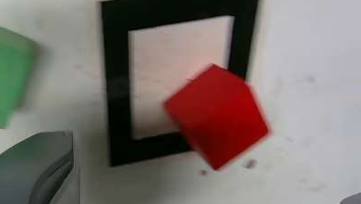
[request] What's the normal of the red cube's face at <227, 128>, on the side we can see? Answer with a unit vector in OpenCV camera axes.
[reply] (0.40, 0.30, -0.87)
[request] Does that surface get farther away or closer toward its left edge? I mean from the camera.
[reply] closer
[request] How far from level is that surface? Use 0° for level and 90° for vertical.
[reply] 4 deg
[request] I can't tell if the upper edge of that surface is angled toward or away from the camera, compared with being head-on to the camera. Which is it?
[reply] toward the camera
